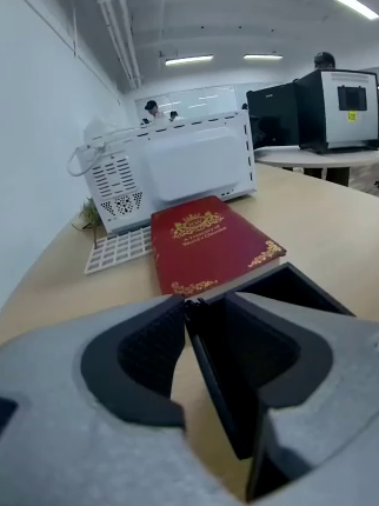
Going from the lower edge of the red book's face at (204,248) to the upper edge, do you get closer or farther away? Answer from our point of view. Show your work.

Normal (right, down, forward): [-0.25, -0.74, -0.62]
Result: farther away

